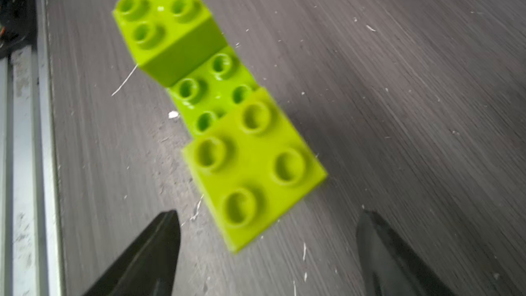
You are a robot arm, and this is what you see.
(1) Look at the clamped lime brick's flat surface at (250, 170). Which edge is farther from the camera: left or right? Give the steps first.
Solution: Normal (right, down, forward): [-0.13, -0.15, -0.98]
Result: The left edge.
